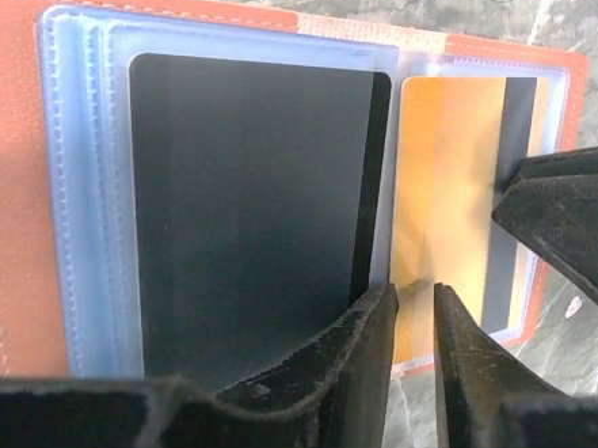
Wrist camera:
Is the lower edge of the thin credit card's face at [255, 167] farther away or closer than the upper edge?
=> farther away
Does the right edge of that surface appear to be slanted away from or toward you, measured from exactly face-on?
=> away
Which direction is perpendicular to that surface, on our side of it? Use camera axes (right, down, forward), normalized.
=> (0.40, 0.28, -0.88)
